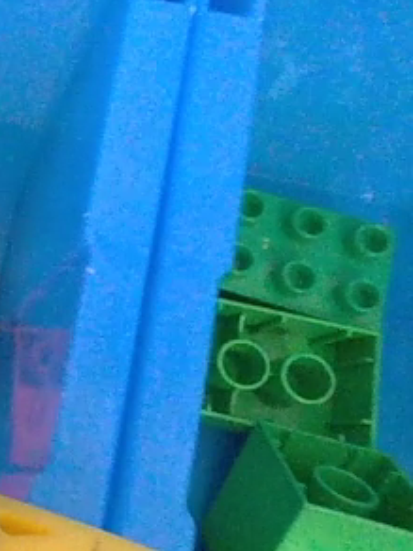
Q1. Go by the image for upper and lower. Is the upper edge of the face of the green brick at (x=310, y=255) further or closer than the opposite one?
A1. further

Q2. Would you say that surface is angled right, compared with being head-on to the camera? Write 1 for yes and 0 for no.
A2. 1

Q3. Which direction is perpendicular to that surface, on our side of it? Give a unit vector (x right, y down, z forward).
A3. x=0.40, y=-0.19, z=-0.89

